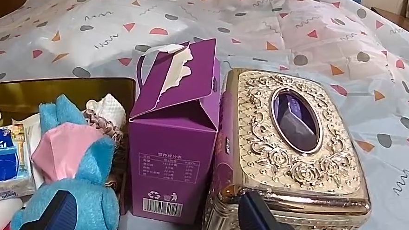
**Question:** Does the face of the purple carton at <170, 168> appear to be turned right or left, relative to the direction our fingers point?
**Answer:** Left

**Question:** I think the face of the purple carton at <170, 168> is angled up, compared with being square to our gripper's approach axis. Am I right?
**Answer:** Nope

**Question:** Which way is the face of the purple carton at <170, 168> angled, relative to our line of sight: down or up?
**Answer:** Down

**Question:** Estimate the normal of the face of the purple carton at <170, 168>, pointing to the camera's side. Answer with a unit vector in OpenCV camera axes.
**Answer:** x=-0.02, y=0.60, z=-0.80

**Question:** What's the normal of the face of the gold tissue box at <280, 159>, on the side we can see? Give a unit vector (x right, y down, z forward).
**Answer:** x=0.11, y=-0.78, z=-0.61

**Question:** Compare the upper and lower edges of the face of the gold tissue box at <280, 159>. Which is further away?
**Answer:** Upper

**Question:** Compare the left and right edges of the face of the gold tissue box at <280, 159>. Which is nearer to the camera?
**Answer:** Left

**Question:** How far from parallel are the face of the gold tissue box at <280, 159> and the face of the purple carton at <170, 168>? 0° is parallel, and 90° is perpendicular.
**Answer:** 89 degrees

